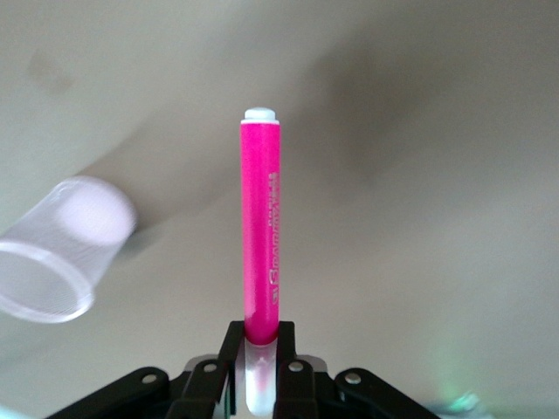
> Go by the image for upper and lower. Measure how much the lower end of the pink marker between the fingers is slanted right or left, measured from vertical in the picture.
Right by 1°.
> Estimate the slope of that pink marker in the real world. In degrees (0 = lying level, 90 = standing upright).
22°.
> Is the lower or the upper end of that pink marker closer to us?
Upper.
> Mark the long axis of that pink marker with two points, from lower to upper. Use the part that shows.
<263, 344> and <257, 107>
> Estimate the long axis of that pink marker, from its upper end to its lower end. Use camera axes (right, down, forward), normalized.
(0.01, 0.97, 0.24)
